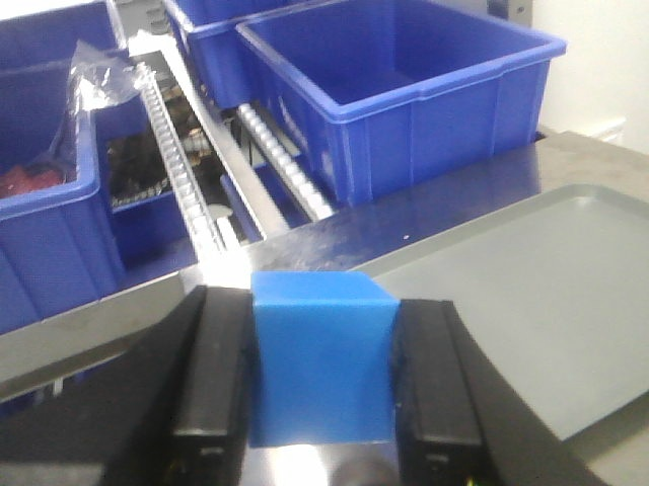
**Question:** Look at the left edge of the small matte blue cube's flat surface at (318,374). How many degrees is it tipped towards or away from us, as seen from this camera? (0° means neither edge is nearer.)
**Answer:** 8° towards

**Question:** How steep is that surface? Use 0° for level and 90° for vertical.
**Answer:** 70°

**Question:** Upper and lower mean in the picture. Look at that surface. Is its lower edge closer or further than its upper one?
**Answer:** further

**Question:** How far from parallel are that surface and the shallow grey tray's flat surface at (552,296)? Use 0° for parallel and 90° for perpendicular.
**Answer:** 69°

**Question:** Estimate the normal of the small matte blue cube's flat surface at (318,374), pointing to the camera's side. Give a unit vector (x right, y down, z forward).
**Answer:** x=0.13, y=0.22, z=-0.97

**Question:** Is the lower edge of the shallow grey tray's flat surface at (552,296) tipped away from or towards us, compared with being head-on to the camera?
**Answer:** towards

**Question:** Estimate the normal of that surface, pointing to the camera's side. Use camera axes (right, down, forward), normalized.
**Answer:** x=-0.15, y=-0.81, z=-0.56

